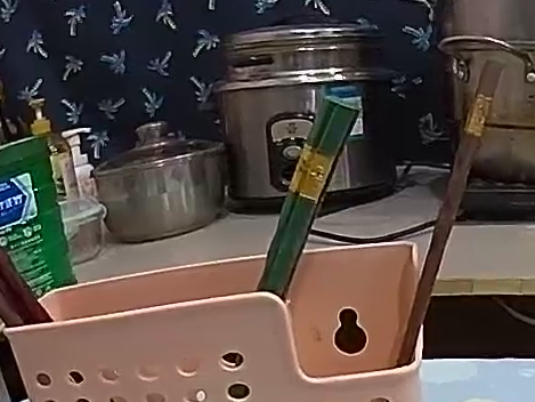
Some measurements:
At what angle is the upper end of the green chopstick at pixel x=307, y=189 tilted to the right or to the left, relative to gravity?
To the right by 26°.
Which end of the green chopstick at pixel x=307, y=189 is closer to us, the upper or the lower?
The upper end.
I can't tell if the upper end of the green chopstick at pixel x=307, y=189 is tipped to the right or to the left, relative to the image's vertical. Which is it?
To the right.
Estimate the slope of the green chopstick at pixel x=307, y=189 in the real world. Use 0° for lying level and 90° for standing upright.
64°.
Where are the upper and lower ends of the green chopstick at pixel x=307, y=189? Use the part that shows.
x=347, y=86 and x=270, y=293
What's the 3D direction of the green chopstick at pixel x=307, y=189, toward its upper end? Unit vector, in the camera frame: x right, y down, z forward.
(0.29, -0.91, -0.29)
